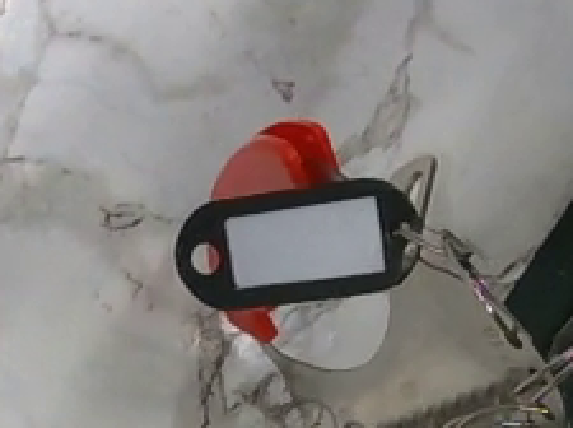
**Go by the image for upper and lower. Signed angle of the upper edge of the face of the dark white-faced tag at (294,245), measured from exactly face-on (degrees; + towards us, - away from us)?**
5

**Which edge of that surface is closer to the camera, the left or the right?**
Right

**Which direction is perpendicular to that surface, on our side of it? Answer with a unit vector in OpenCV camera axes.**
x=-0.26, y=0.05, z=-0.96

